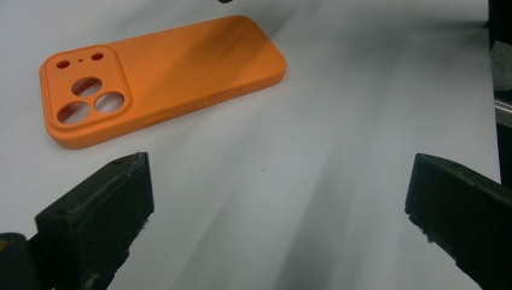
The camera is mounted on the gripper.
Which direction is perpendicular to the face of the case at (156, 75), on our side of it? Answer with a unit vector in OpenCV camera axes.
x=0.10, y=-0.54, z=-0.84
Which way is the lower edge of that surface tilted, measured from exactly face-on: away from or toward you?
toward
